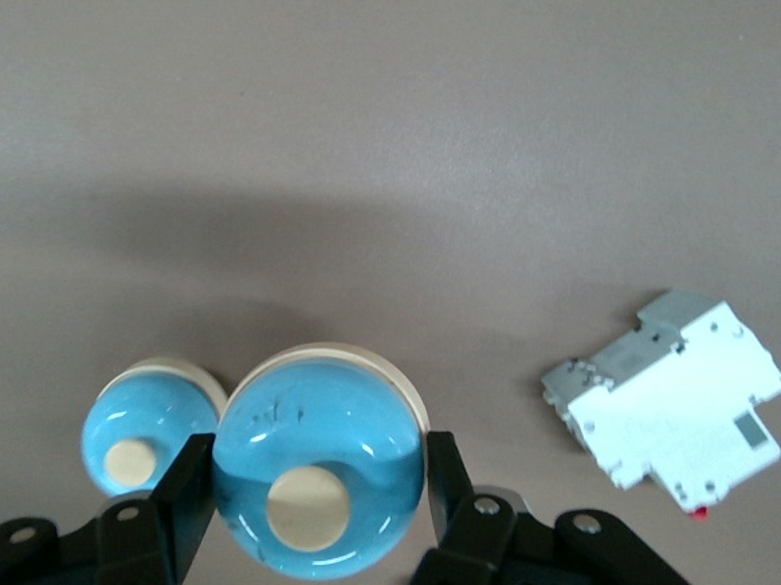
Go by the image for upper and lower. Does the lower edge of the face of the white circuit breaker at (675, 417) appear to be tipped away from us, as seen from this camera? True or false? True
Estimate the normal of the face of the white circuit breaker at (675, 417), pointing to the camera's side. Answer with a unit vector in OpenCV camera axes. x=0.02, y=0.17, z=-0.99
